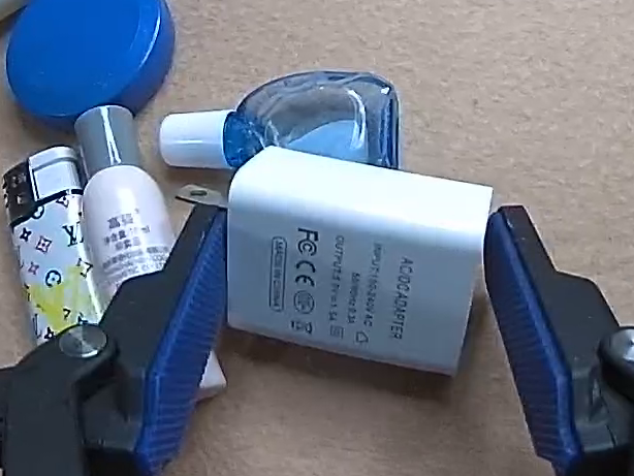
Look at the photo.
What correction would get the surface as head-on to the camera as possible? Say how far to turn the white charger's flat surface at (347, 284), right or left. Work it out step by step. Normal (right, down, forward): (-0.28, 0.43, -0.86)
Result: Turn it 16° right.
